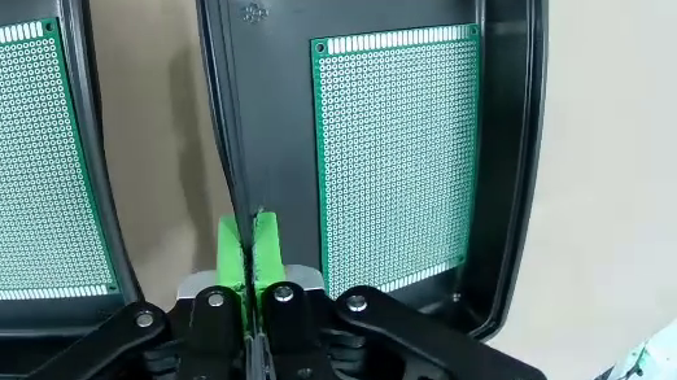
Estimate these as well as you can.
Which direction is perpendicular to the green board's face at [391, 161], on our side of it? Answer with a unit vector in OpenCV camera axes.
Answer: (0.39, 0.40, -0.83)
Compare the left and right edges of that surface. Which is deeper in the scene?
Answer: The right edge
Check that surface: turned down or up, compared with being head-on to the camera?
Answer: Down
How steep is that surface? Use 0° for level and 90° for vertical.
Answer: 4°
